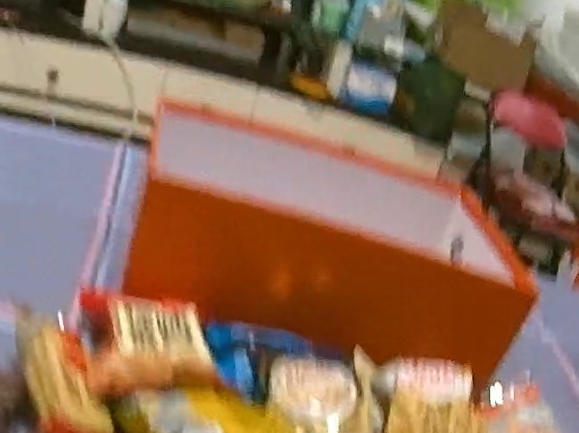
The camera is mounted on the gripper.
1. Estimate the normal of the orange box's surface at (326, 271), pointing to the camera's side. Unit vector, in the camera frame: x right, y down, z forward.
[0.12, 0.41, -0.91]
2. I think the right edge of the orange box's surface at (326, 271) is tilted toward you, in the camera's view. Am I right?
no
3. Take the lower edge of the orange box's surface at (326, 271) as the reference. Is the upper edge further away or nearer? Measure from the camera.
nearer
